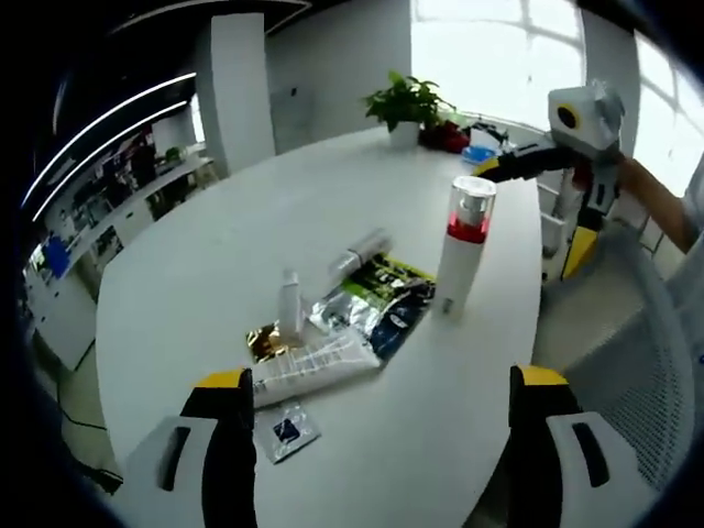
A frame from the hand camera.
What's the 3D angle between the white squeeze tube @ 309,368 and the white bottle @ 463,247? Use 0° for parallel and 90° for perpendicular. 89 deg
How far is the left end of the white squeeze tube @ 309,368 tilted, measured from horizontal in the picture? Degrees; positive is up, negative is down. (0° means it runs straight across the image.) -22
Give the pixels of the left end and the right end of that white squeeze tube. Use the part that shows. 247,391 and 371,341
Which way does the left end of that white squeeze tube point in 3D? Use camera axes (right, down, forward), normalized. x=-0.90, y=0.30, z=-0.32
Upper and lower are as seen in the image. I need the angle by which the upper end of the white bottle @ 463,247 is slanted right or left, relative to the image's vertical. right by 13 deg
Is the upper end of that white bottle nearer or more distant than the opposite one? nearer
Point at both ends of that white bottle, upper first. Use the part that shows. 476,177 and 444,316
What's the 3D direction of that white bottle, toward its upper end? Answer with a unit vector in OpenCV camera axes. x=-0.07, y=-0.79, z=-0.60
